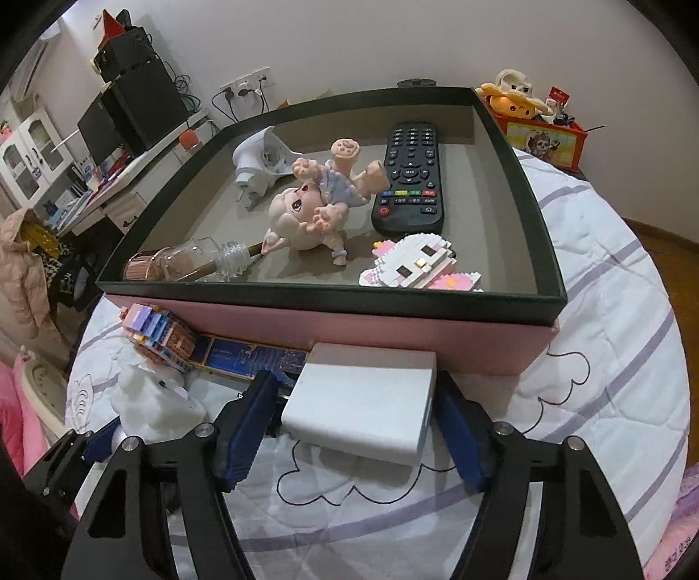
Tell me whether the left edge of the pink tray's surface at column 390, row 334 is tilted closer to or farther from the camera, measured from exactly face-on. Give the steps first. Normal (right, down, forward): [-0.21, 0.80, -0.55]
Result: farther from the camera
